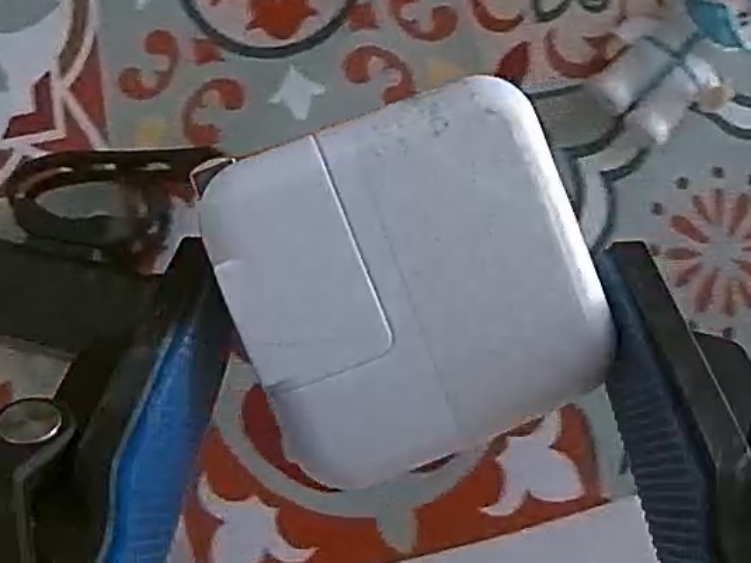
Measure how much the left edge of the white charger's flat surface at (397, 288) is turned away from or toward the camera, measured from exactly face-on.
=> 3° toward
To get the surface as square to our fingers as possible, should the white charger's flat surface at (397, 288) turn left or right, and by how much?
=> turn it 3° left
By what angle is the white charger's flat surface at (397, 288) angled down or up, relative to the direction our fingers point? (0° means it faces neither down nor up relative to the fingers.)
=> 23° up
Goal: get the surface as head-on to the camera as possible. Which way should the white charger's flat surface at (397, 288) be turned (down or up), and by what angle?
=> turn it 8° up
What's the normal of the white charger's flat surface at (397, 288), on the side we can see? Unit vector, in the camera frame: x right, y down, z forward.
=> [0.03, 0.14, -0.99]
